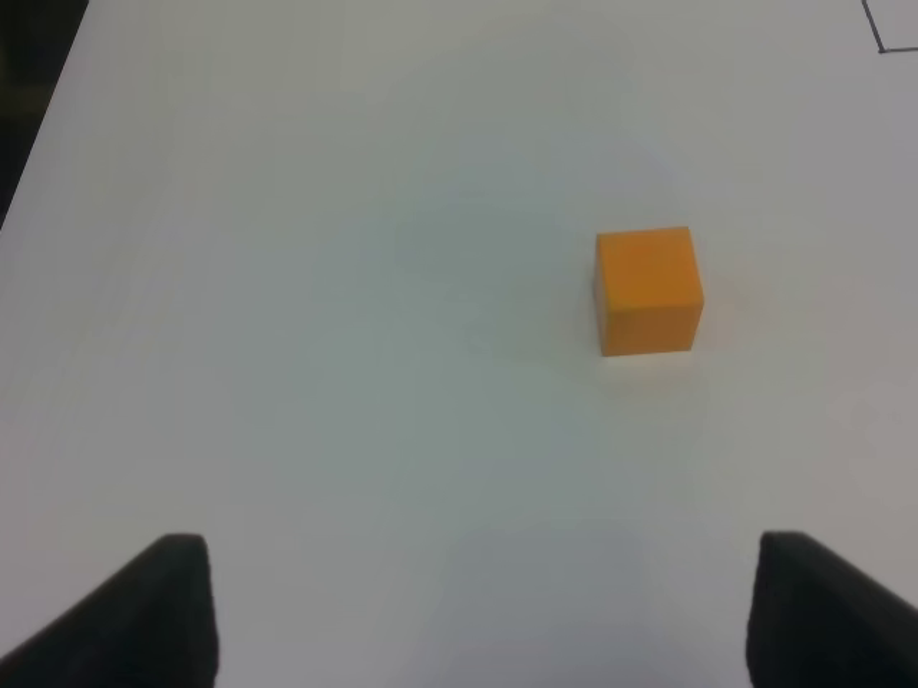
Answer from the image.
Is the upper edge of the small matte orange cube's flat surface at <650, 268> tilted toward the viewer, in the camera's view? nope
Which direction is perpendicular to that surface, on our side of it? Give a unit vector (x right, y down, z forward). x=-0.09, y=-0.50, z=-0.86
